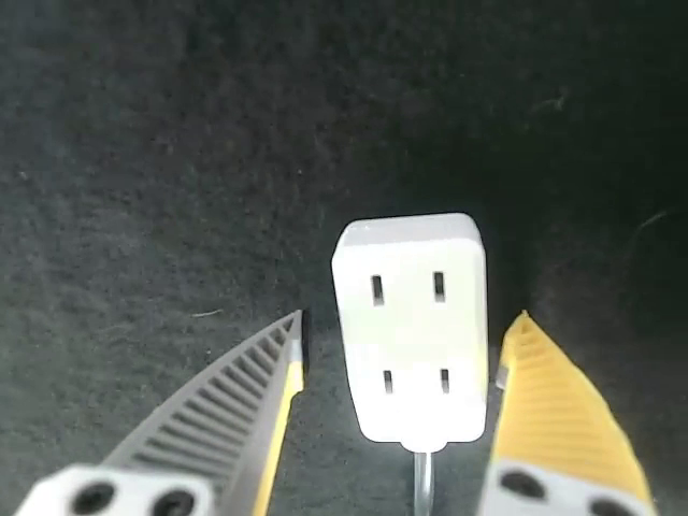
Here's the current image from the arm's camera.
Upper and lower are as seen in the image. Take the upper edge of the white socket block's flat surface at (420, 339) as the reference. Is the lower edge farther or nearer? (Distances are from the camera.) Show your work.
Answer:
Normal (right, down, forward): (-0.14, 0.40, -0.91)
Result: Farther.
